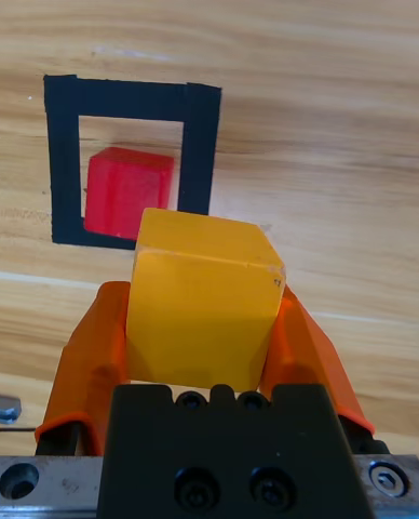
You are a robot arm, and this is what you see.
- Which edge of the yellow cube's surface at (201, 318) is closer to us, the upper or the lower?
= the upper edge
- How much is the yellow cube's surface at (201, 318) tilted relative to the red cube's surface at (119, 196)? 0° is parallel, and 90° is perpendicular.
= 11 degrees
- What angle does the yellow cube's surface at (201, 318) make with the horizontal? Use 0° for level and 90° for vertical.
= 8 degrees
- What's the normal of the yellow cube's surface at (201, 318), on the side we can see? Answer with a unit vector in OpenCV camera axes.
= [0.06, 0.34, -0.94]
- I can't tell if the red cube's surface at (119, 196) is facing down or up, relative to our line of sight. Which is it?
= down
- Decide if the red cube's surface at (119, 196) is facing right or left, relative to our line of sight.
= left
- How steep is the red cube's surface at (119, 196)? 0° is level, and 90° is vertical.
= 3 degrees
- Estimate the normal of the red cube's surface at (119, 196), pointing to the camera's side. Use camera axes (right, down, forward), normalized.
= [-0.13, 0.38, -0.91]
